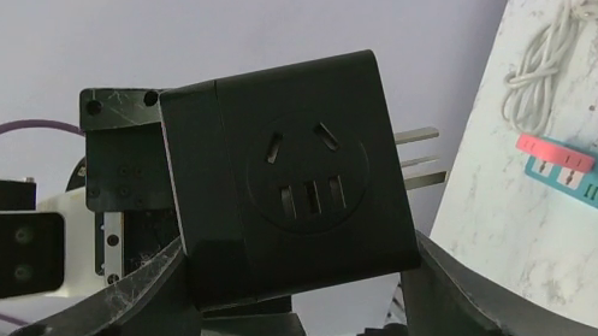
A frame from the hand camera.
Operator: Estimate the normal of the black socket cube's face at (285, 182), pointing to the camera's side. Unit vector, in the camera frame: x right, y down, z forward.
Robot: [-0.05, -0.15, -0.99]
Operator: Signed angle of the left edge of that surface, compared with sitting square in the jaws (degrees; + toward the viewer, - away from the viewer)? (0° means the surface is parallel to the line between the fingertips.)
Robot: -1
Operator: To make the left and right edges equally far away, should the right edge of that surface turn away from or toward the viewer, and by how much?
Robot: Turn it 5 degrees away from the viewer
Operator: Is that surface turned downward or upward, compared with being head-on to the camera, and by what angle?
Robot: 7 degrees up
